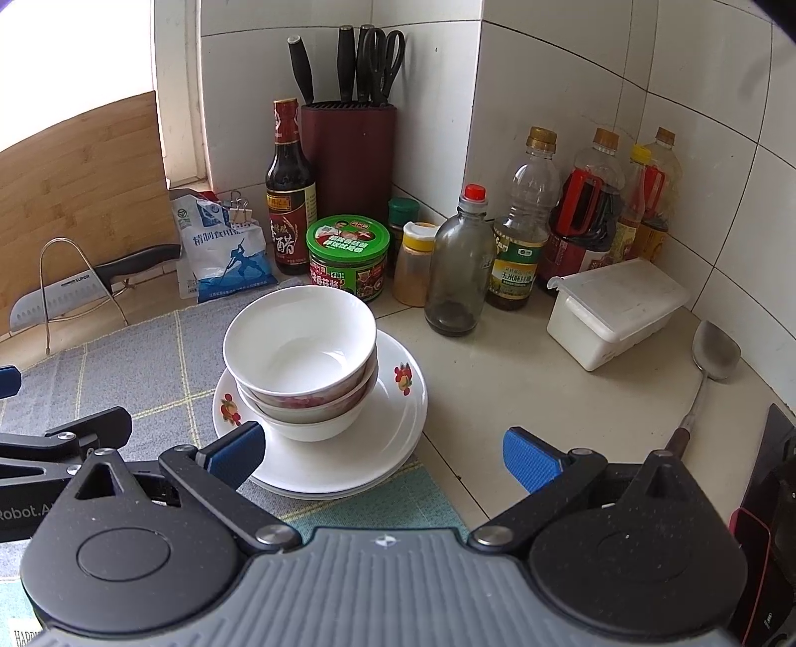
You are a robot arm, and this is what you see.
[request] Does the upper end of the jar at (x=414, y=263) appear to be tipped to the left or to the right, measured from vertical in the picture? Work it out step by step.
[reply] Ends: upper (x=422, y=222); lower (x=406, y=305)
Result: to the right
